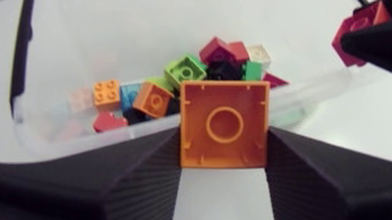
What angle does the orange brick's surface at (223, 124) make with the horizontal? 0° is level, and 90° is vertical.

33°

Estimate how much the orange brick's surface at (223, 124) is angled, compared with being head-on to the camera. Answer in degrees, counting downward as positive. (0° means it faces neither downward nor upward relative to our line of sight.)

8

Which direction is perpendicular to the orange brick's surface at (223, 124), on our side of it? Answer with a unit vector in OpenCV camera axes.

[-0.07, 0.08, -0.99]

